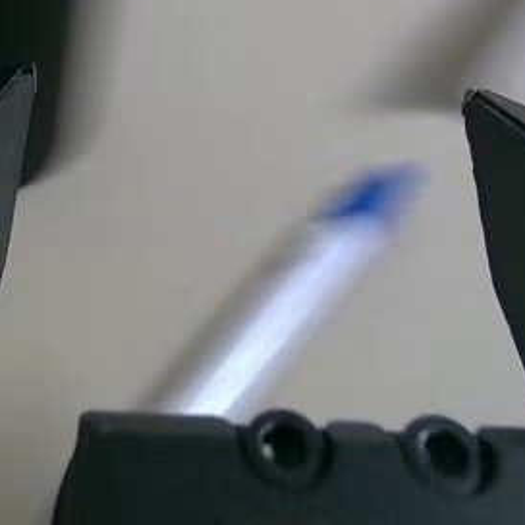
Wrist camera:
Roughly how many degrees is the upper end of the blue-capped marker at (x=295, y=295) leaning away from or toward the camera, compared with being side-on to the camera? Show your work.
Ends: upper (x=413, y=161); lower (x=170, y=435)
Axis, lower to upper (right, down, forward): (0.57, -0.57, 0.59)
Result: Away from the camera by 38°
